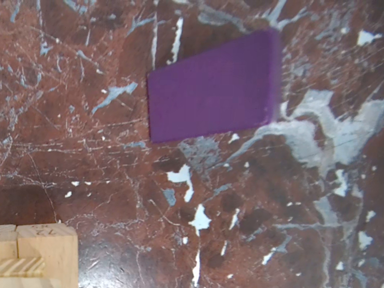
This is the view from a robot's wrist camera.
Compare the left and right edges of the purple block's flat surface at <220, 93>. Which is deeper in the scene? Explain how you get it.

Normal (right, down, forward): (-0.27, 0.06, -0.96)
Result: the left edge

